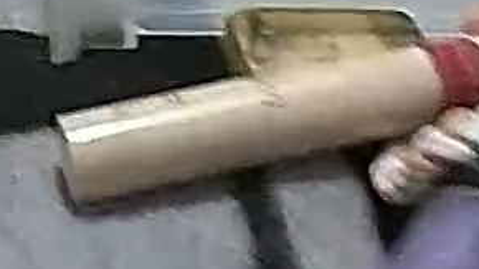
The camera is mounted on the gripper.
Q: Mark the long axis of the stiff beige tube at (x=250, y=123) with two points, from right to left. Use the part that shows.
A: (x=442, y=84) and (x=58, y=163)
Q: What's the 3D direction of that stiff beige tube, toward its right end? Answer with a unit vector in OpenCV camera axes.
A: x=0.94, y=-0.20, z=0.29
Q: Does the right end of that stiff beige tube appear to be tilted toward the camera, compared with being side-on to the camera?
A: No
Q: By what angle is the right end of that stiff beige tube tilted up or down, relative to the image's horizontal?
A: Up by 12°
